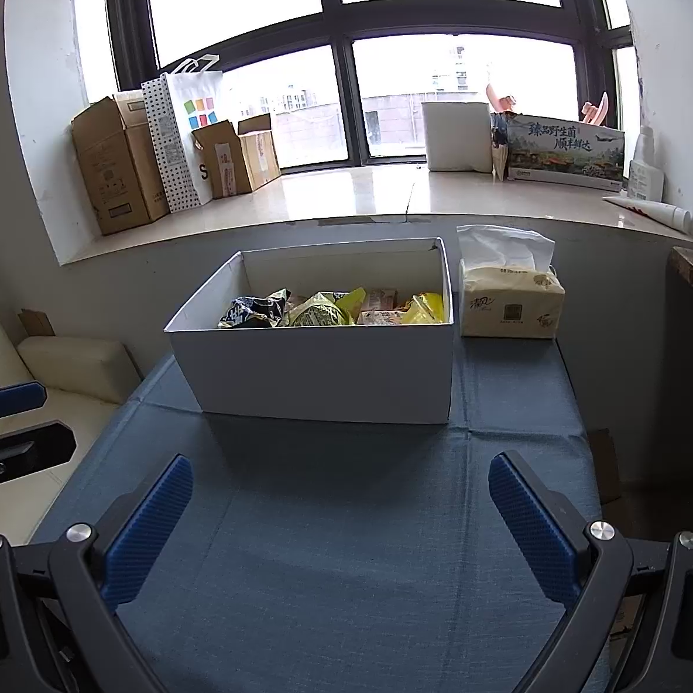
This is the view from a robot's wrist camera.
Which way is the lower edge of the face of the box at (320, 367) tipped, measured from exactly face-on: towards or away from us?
away from us
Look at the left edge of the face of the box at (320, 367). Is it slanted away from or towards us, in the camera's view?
away from us
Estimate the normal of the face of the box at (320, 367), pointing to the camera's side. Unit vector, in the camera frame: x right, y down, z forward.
x=-0.17, y=0.60, z=-0.78
